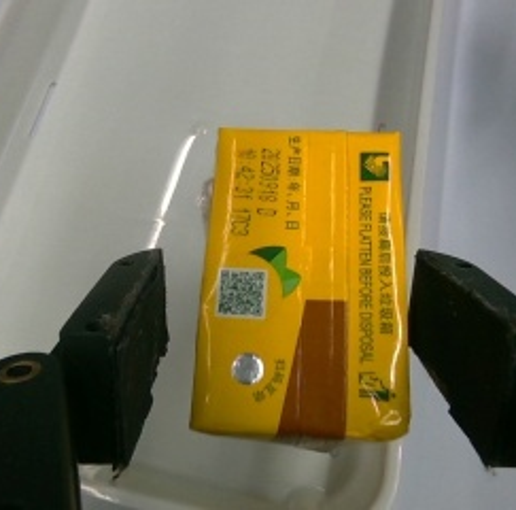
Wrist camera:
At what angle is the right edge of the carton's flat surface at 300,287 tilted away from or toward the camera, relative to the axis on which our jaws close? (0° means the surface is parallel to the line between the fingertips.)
Toward by 4 degrees.
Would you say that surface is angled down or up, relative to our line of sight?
Up.
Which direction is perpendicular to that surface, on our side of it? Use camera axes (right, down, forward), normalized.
[-0.05, -0.30, -0.95]
